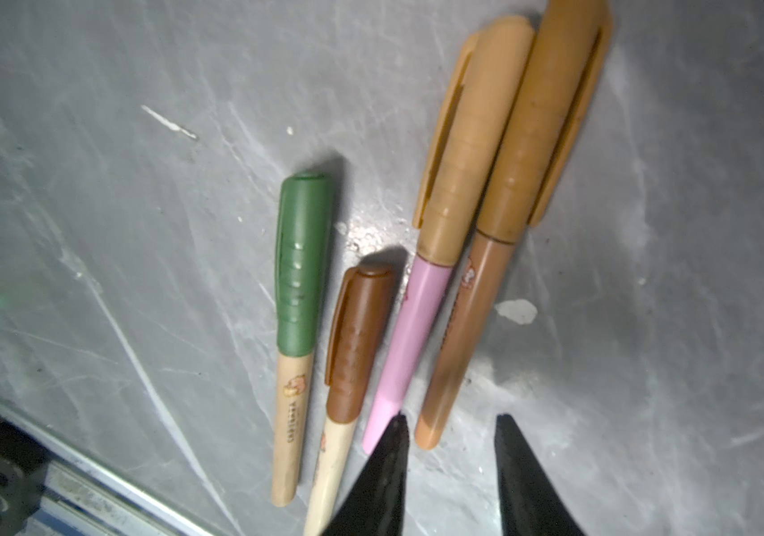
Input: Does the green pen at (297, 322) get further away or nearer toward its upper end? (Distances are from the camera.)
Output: Nearer.
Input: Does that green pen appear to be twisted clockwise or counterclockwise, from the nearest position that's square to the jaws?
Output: Clockwise.
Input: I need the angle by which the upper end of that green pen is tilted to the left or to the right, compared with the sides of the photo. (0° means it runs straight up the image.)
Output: 4 degrees to the right.
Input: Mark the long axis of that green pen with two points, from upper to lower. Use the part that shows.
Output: (308, 171) and (284, 505)
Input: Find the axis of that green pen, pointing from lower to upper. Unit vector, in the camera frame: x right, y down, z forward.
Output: x=0.16, y=-0.89, z=-0.43
